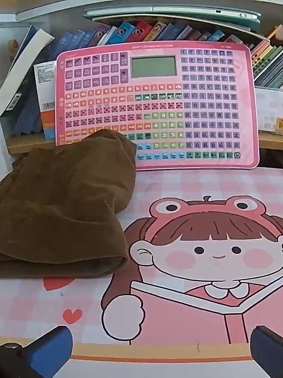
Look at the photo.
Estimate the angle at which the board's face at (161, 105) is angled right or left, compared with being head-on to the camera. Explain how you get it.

Normal (right, down, forward): x=-0.07, y=0.03, z=-1.00
Result: 0 deg

